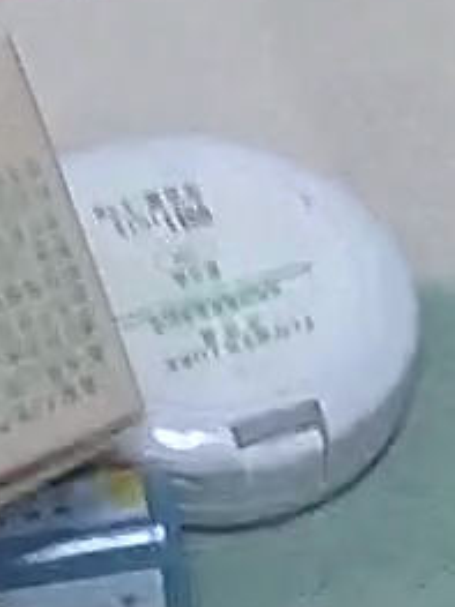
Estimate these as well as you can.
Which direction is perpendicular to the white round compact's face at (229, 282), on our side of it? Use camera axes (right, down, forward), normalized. (0.07, -0.66, -0.74)
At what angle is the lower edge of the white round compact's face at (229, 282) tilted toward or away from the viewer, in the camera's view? Toward by 43 degrees
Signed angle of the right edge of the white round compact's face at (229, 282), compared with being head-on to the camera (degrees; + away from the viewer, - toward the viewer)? 6
